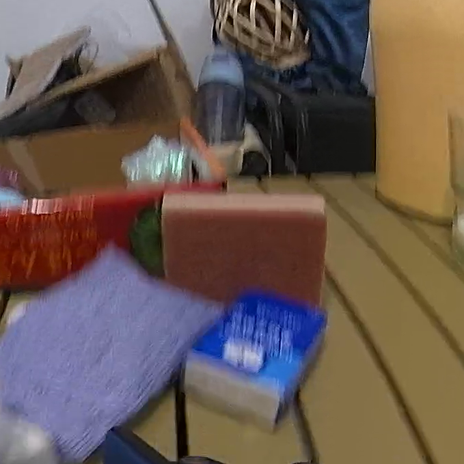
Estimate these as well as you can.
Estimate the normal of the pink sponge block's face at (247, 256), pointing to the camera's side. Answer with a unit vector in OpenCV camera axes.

x=0.10, y=0.30, z=-0.95

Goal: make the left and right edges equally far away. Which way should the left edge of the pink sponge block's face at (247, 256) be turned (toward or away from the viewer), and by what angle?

Turn it 8° away from the viewer

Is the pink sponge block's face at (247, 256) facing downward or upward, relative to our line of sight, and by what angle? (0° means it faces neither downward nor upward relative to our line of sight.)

21° down

